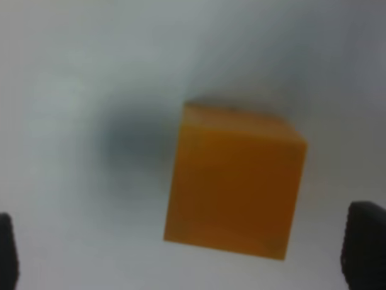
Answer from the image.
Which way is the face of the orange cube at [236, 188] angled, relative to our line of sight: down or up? Down.
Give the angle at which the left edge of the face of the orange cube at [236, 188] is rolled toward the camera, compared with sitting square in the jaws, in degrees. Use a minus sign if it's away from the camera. -5
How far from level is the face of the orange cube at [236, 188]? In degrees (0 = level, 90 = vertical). 1°.
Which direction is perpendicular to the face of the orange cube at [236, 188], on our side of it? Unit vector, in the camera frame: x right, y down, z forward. x=0.02, y=0.20, z=-0.98
